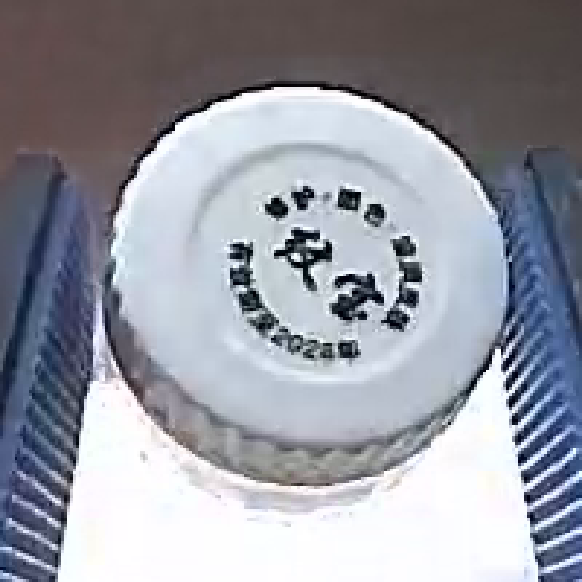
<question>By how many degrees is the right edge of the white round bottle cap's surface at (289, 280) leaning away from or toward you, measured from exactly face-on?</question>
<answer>9 degrees away from me</answer>
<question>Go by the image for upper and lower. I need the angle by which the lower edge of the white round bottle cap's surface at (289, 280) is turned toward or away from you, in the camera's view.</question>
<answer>22 degrees toward me</answer>
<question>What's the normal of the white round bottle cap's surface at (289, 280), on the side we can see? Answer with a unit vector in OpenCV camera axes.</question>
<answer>(0.15, -0.36, -0.92)</answer>
